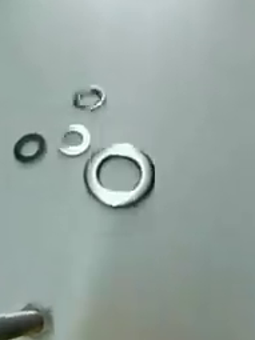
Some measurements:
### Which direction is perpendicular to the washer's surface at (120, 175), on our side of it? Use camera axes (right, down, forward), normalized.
x=0.02, y=-0.45, z=-0.89

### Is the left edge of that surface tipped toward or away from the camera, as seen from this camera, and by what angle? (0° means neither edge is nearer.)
0 deg

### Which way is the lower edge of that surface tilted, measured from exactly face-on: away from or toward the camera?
Toward

